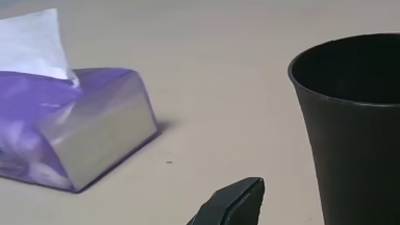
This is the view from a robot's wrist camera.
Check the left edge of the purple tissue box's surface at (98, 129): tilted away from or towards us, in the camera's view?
towards us
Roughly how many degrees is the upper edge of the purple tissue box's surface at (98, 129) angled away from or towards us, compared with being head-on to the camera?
0°
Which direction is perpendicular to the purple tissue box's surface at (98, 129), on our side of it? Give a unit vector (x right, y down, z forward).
x=0.78, y=-0.02, z=-0.62
